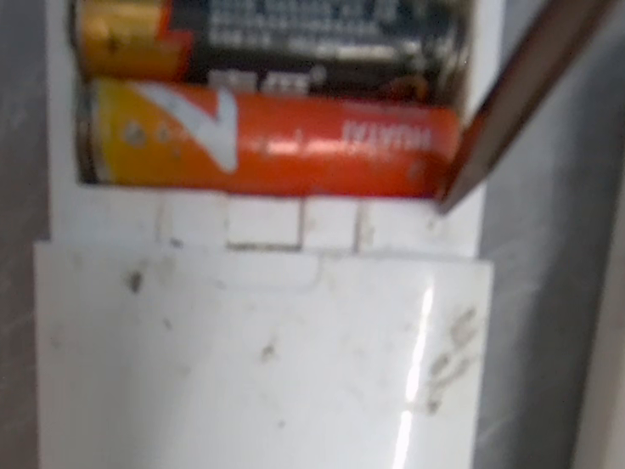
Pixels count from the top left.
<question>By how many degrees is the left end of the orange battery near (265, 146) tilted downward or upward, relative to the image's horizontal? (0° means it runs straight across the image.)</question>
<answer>5° up</answer>
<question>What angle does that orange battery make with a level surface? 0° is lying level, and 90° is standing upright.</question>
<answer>18°</answer>
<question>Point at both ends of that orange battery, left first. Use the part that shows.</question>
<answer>(76, 130) and (453, 162)</answer>
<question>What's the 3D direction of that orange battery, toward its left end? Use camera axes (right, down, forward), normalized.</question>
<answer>x=-0.99, y=-0.09, z=-0.13</answer>
